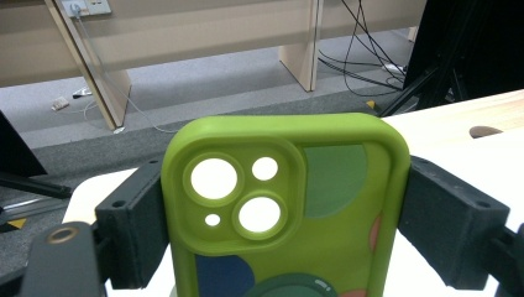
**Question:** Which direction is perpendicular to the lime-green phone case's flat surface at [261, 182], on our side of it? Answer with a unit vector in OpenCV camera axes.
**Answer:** [0.10, 0.29, -0.95]

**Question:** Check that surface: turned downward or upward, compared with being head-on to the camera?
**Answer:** Downward

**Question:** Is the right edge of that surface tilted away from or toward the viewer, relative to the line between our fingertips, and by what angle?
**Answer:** 6 degrees away from the viewer

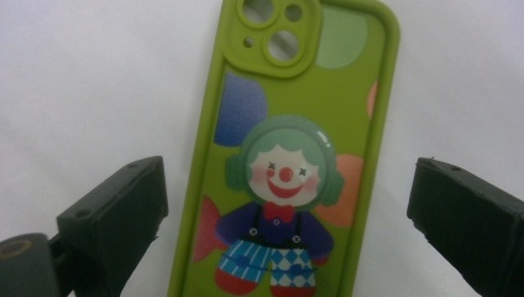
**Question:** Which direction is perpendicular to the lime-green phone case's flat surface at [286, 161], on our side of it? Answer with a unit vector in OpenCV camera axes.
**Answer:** [0.05, 0.03, -1.00]

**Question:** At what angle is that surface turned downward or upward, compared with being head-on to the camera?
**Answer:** 4 degrees downward

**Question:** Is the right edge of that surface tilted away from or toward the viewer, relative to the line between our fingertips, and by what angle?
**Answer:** 2 degrees away from the viewer

